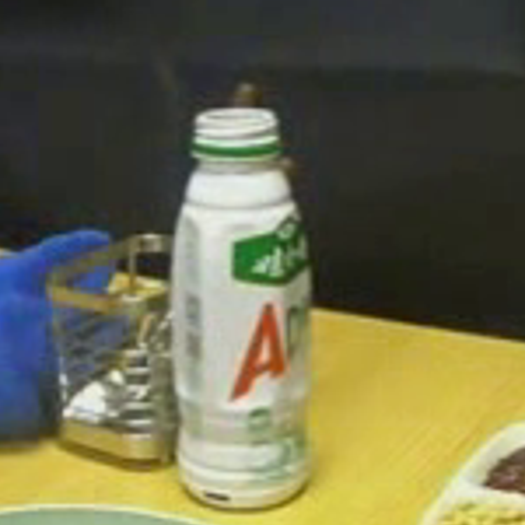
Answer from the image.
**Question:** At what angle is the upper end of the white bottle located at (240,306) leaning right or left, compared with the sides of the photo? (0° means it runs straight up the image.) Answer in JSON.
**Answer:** {"direction": "left", "degrees": 1}

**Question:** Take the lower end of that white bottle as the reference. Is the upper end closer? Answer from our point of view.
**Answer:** Yep.

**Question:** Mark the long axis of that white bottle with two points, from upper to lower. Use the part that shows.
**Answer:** (238,103) and (242,509)

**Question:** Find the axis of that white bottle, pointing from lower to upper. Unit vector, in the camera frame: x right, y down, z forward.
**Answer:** x=0.00, y=-0.97, z=-0.25

